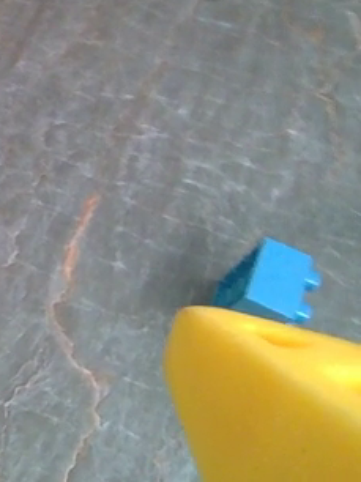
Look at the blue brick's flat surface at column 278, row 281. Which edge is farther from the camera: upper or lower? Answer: The upper edge
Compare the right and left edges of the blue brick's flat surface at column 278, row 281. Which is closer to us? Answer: The left edge
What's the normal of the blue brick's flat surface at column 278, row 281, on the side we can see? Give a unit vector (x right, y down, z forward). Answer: (0.22, -0.37, -0.90)
